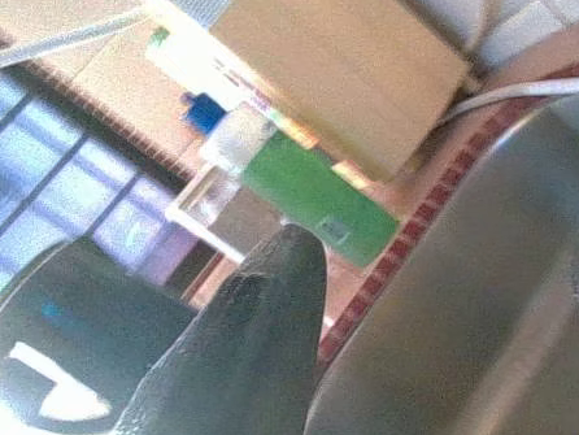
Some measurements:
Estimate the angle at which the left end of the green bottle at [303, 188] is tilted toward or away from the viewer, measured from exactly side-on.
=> toward by 4°
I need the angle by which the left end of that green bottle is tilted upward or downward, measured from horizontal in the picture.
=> up by 38°
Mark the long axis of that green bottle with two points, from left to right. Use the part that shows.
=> [219, 121] and [382, 250]
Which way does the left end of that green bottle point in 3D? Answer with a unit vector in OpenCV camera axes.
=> (-0.79, -0.61, -0.07)
